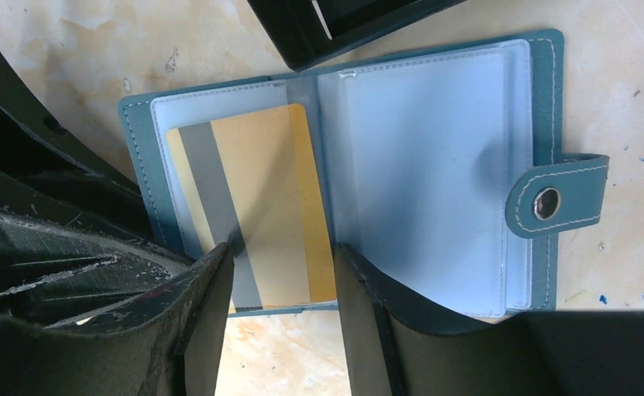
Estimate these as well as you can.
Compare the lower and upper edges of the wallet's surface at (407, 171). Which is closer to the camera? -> the upper edge
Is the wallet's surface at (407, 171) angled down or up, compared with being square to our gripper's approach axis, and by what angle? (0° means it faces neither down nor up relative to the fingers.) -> up by 35°
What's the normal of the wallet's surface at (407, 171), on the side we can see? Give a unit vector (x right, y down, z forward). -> (-0.07, 0.25, -0.96)
